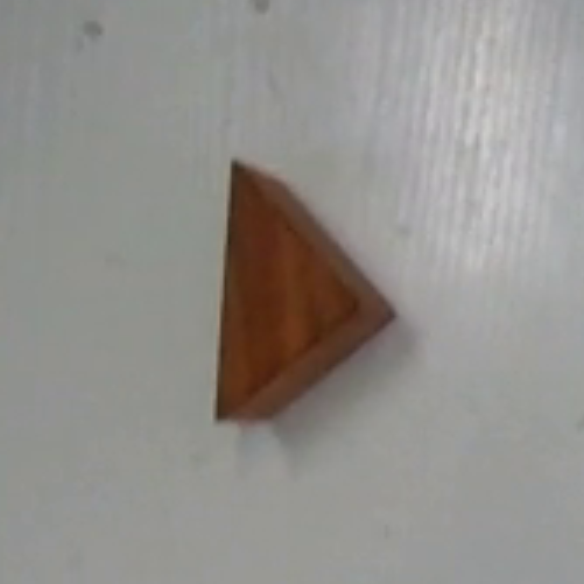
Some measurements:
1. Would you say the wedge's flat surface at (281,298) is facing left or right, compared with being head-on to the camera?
left
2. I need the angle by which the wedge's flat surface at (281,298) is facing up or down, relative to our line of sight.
5 degrees up
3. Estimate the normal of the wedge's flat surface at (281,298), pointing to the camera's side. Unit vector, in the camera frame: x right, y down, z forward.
(-0.33, -0.09, -0.94)
